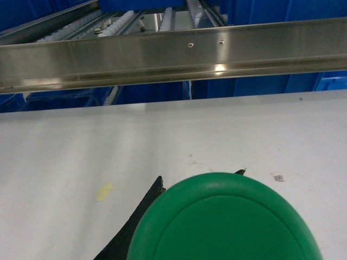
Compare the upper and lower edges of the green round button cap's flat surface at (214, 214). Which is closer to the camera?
lower
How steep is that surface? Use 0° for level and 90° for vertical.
5°
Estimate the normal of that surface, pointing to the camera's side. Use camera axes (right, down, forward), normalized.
x=-0.07, y=-0.63, z=-0.77
